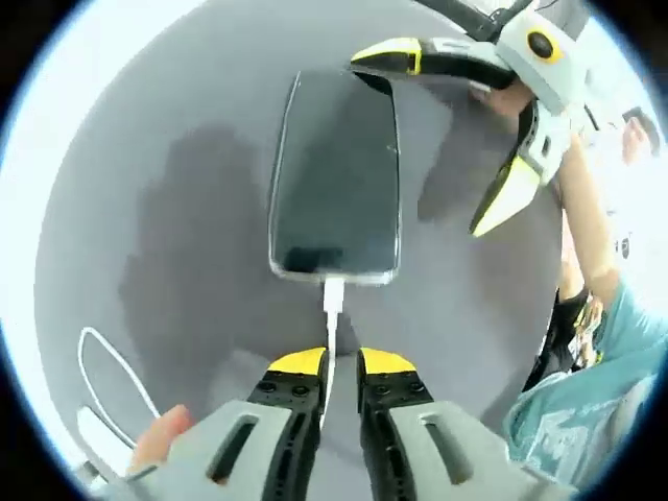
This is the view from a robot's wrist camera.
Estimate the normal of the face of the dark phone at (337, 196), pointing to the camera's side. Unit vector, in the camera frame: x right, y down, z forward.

[0.13, -0.09, -0.99]

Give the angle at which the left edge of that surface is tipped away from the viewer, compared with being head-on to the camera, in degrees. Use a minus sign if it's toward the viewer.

-9

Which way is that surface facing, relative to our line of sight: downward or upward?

upward

